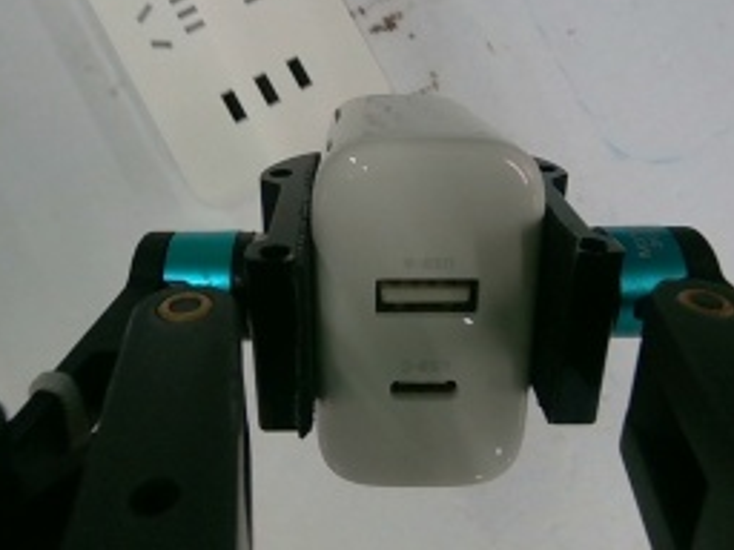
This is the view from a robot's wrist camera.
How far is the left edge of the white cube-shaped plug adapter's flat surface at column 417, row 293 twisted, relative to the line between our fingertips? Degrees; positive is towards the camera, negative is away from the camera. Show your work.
Normal (right, down, forward): [0.06, 0.34, -0.94]
Line between the fingertips: [1.00, 0.00, 0.04]
Result: 1
